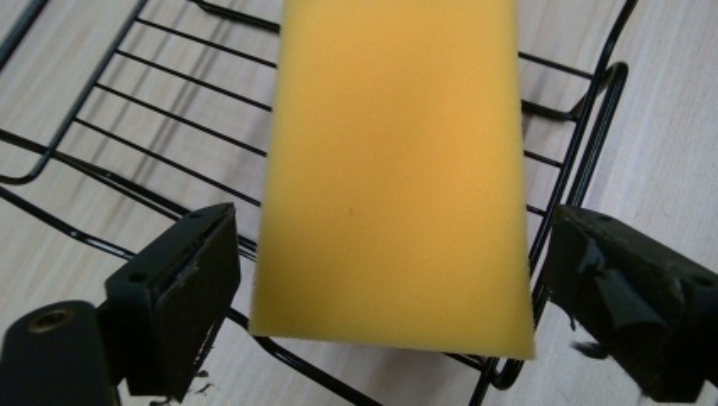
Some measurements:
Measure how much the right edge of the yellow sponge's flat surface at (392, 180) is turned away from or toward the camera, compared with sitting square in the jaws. Toward by 7°.
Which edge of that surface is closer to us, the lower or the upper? Lower.
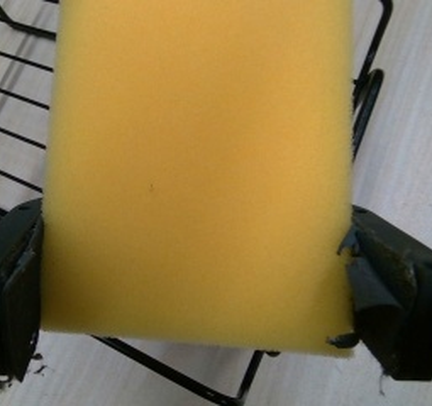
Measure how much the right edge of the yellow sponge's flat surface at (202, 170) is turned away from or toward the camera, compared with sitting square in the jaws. Toward by 3°.
